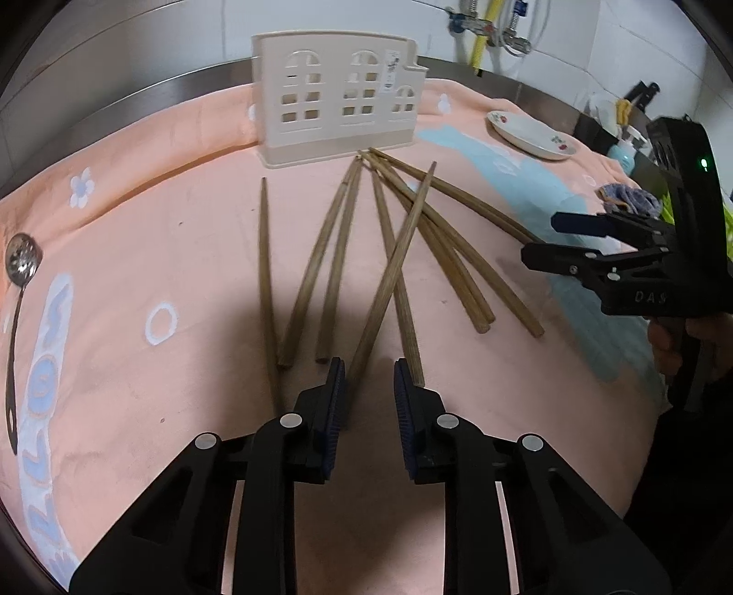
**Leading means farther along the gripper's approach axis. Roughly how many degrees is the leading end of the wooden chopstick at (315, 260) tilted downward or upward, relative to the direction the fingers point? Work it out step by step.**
Ends: upper (355, 156); lower (282, 368)
Axis, lower to upper (right, down, forward): (0.12, -0.79, 0.61)
Fingers: (0.00, -0.27, 0.96)
Result: 37 deg up

